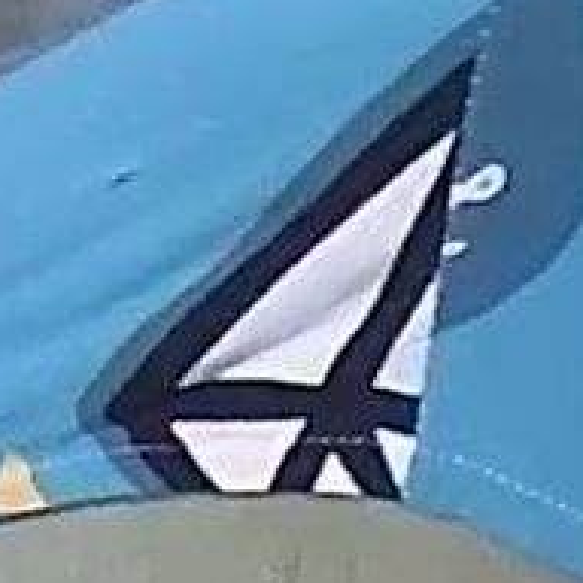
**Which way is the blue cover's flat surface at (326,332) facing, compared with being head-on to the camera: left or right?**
left

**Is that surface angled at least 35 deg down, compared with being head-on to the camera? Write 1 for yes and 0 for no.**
0

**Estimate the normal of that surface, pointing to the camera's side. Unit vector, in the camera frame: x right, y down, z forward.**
x=-0.53, y=0.23, z=-0.82

